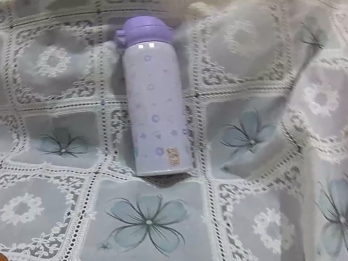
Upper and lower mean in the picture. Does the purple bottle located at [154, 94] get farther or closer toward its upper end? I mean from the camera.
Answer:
farther
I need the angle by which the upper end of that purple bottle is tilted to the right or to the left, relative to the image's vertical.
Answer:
to the left by 7 degrees
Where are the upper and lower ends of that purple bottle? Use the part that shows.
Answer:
[143, 15] and [163, 175]
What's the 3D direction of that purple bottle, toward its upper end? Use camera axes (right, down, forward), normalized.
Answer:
x=-0.10, y=-0.99, z=0.14
